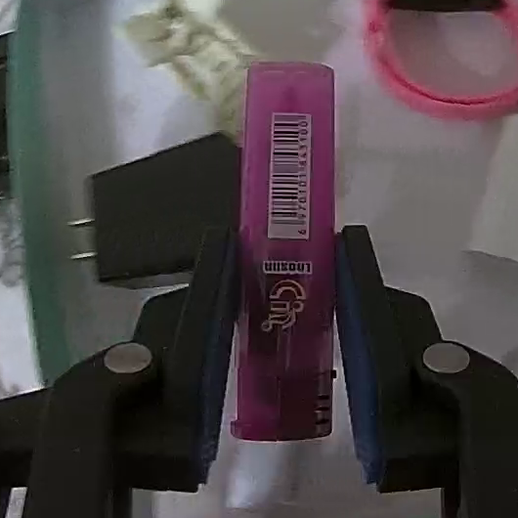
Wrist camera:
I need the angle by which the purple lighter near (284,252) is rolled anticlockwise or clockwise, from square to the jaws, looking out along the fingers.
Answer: 0 degrees
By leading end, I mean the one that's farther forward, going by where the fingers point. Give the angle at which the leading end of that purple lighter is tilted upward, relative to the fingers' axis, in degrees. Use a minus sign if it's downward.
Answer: 58
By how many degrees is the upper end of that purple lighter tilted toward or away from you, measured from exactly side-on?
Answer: away by 2 degrees
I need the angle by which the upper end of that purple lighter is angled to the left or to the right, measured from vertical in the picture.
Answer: 0 degrees
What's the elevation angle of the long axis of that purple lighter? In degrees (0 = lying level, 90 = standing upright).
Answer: 7 degrees
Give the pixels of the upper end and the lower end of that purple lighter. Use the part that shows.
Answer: (285,62) and (282,441)
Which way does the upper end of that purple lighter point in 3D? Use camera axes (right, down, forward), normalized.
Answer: (0.01, -1.00, 0.02)
